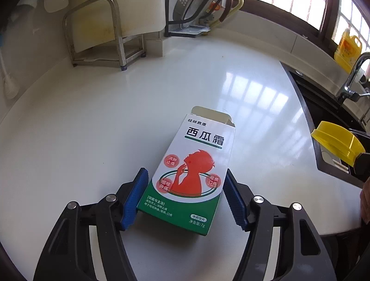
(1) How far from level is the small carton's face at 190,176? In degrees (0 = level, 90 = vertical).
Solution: 3°
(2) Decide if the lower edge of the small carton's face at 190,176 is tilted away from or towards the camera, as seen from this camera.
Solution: Towards the camera
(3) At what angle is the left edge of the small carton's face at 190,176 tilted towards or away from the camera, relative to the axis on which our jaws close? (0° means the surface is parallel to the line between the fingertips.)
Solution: 0°
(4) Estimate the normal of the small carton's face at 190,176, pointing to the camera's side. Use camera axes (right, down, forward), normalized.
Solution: x=0.01, y=-0.57, z=-0.82
